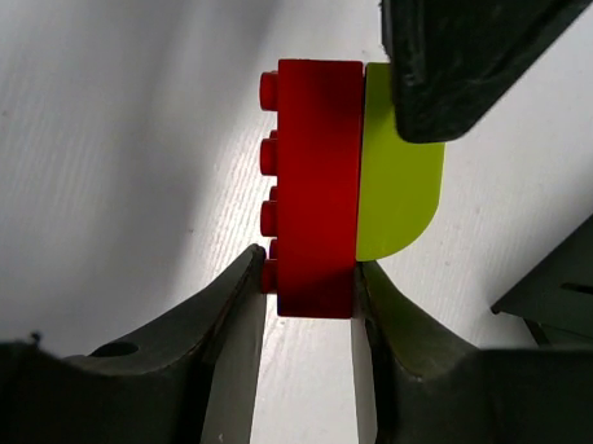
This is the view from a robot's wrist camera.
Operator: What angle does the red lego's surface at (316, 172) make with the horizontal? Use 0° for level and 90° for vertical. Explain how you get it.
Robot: Normal (right, down, forward): x=-0.11, y=0.25, z=-0.96
Up: x=0.28, y=0.02, z=-0.96
Result: 26°
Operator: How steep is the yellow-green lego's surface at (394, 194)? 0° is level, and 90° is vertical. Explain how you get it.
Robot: Normal (right, down, forward): x=-0.10, y=0.29, z=-0.95
Up: x=0.28, y=0.02, z=-0.96
Result: 27°
